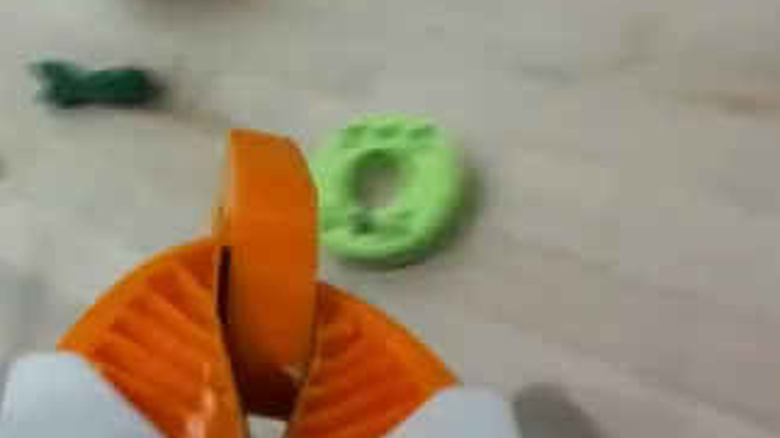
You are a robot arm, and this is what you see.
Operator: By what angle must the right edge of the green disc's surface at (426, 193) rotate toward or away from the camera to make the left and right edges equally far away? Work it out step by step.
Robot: Normal (right, down, forward): (-0.35, -0.46, -0.82)
Result: Turn it away from the camera by 21 degrees.
